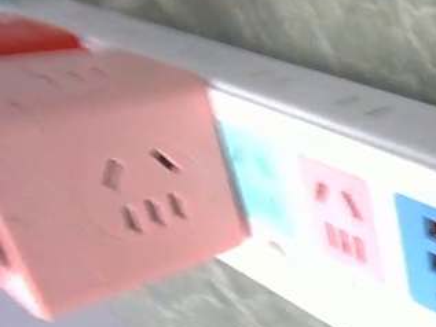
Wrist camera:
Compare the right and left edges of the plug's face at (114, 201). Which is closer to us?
left
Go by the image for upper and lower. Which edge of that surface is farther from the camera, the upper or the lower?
lower
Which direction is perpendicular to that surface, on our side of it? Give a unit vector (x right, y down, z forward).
x=0.39, y=0.22, z=-0.90
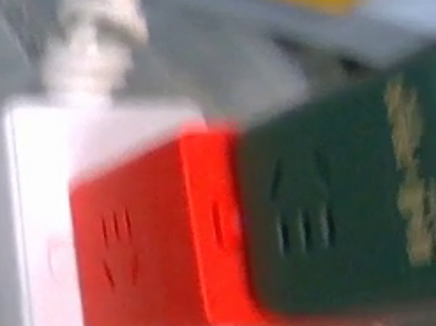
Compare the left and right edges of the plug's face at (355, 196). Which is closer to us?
right
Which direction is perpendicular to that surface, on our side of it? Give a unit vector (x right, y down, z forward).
x=-0.71, y=-0.06, z=-0.70
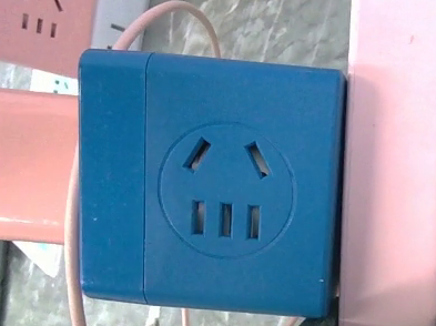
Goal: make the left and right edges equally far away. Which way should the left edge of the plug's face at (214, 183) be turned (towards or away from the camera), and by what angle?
turn it 21 degrees towards the camera
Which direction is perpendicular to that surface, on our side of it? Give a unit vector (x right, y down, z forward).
x=-0.35, y=-0.01, z=-0.94
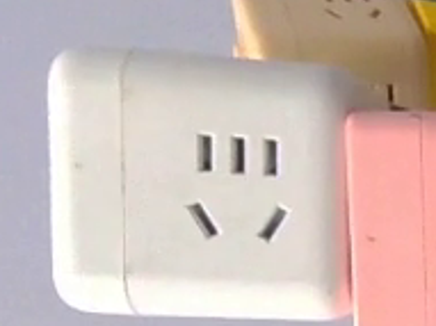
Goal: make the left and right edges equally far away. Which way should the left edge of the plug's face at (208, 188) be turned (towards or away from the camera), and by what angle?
turn it 21 degrees towards the camera
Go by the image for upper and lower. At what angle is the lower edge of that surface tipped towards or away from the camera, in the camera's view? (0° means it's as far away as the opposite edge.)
3 degrees towards
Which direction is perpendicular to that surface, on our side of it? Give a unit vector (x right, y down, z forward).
x=-0.35, y=-0.07, z=-0.94
